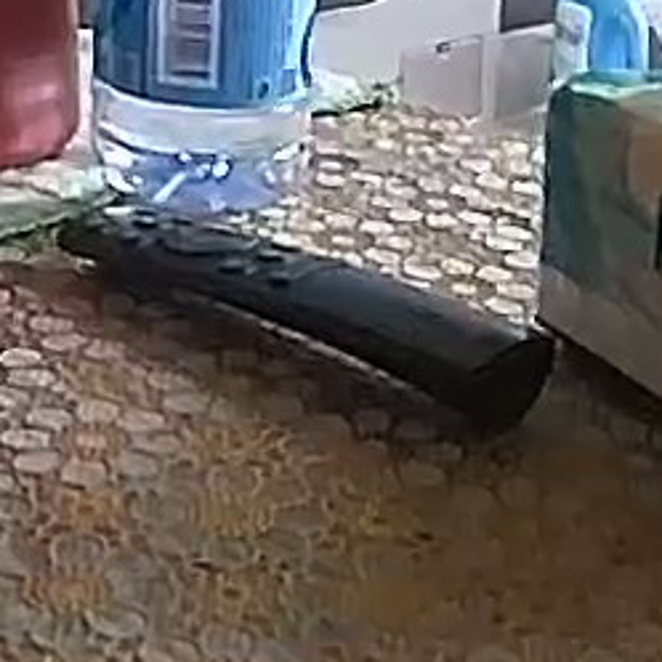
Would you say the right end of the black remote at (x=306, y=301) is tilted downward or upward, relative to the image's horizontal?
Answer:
downward
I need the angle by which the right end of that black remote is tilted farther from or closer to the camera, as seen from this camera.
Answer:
35 degrees closer to the camera
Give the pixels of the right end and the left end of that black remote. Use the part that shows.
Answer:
(x=548, y=389) and (x=61, y=220)
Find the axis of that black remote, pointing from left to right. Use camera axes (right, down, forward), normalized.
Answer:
[0.79, 0.26, -0.55]
